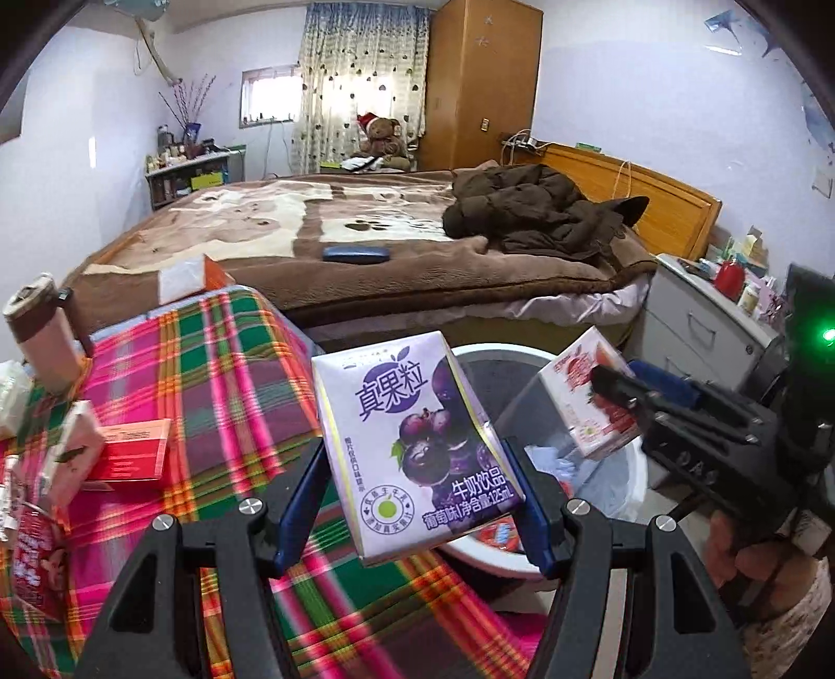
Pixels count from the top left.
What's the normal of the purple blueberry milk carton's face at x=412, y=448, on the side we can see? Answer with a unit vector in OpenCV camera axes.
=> (0.07, -0.60, -0.80)
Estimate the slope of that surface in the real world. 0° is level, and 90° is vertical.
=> 15 degrees
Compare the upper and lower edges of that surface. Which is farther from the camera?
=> Upper
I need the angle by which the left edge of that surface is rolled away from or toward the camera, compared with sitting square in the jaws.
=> Toward by 2 degrees
